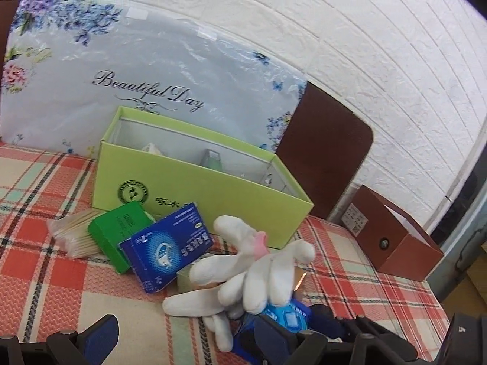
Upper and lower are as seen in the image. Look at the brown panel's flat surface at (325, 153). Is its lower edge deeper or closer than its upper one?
Deeper.
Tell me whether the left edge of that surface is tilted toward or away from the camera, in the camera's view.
Toward.
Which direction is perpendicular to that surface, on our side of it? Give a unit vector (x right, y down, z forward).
[0.29, 0.46, -0.84]
